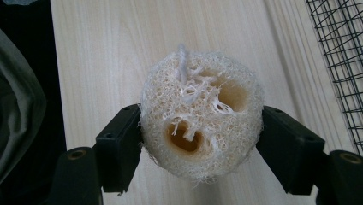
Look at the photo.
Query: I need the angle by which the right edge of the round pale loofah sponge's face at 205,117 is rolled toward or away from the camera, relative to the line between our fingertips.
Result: 2° away
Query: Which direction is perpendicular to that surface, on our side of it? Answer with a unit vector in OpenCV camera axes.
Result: x=0.04, y=0.00, z=-1.00
